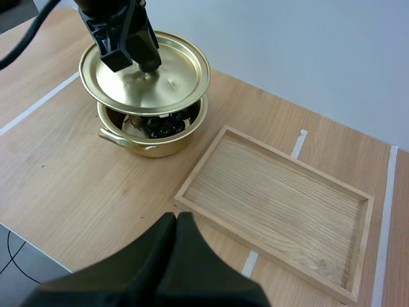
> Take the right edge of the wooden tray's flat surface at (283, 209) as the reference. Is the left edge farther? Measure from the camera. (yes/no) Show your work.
Normal (right, down, forward): [0.08, -0.53, -0.84]
Result: no
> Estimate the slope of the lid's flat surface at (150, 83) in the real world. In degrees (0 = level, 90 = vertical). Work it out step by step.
Normal (right, down, forward): [0.15, -0.47, -0.87]
Up: [0.07, -0.55, -0.83]
Result: 7 degrees
